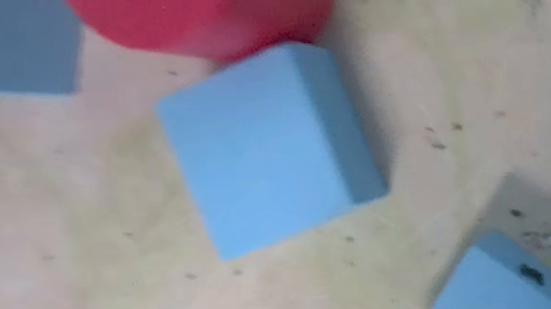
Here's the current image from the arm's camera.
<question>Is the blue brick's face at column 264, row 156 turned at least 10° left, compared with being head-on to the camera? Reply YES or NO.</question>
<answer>YES</answer>
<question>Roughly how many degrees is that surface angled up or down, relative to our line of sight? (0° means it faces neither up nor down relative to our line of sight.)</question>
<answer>6° down</answer>
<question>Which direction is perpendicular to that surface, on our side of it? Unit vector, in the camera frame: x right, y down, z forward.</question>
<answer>x=-0.56, y=0.08, z=-0.83</answer>
